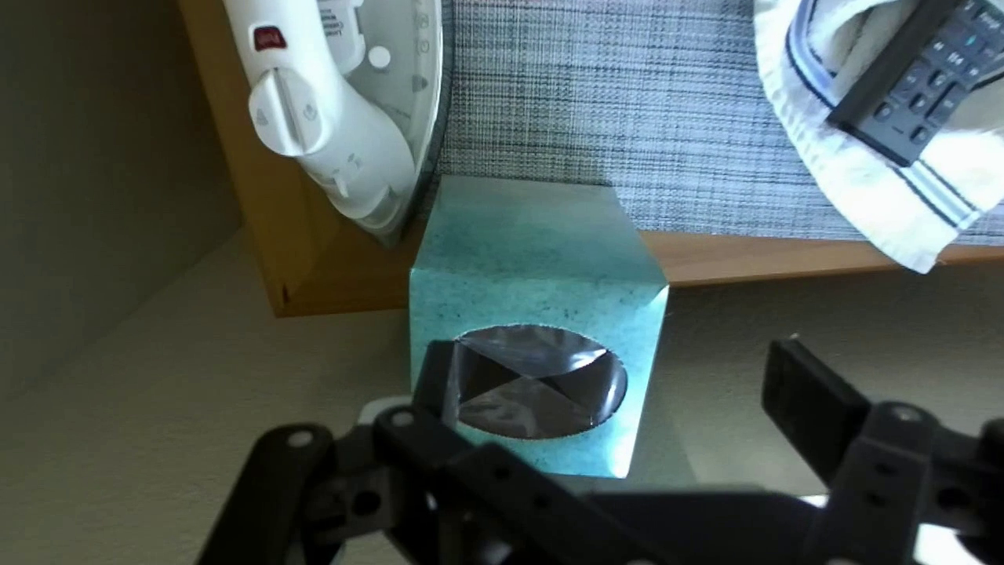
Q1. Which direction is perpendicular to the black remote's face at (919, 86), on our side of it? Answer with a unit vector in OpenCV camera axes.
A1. (-0.01, 0.43, -0.90)

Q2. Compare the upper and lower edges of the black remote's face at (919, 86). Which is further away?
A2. Lower.

